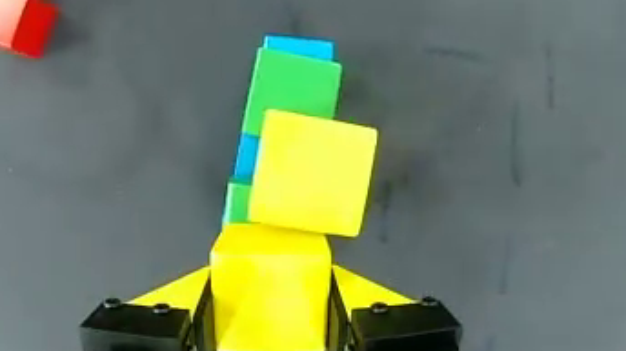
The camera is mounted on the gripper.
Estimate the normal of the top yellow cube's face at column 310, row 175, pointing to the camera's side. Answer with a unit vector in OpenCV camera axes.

[0.13, 0.10, -0.99]

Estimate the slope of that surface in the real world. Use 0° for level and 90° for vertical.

1°

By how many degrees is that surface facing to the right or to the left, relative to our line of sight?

right by 7°

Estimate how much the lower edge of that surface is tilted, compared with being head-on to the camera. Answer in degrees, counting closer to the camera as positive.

-6

